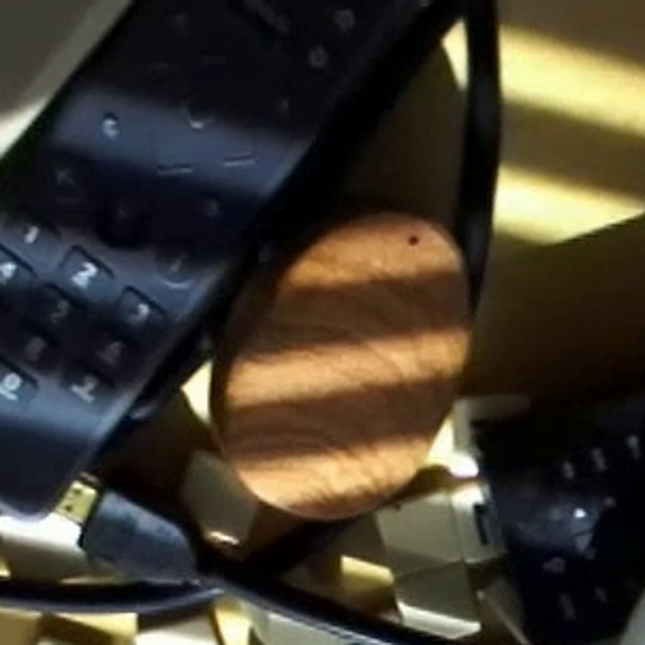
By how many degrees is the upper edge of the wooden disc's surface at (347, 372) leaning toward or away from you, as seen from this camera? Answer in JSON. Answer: {"direction": "toward", "degrees": 19}
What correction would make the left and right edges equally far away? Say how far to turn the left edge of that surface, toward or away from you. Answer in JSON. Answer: {"turn": "away", "degrees": 21}
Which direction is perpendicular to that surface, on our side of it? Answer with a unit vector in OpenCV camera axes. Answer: (0.34, 0.28, -0.90)
